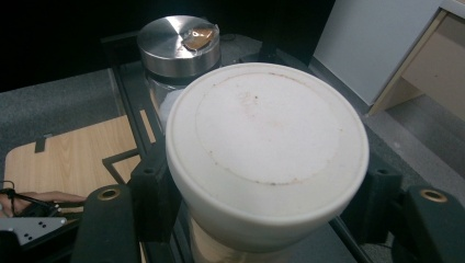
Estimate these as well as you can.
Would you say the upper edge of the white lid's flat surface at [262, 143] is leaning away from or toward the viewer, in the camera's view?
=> away
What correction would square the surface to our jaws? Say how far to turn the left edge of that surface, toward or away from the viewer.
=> turn it away from the viewer by 2°
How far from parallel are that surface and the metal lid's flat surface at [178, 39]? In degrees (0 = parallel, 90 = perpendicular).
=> 4°
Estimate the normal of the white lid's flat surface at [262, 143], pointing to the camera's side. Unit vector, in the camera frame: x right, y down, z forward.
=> (0.05, -0.61, -0.79)
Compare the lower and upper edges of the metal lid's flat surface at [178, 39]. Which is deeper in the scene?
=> upper
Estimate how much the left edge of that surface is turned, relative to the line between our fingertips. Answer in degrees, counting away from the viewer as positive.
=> 0
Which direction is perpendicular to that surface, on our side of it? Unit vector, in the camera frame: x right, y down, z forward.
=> (0.00, -0.57, -0.82)
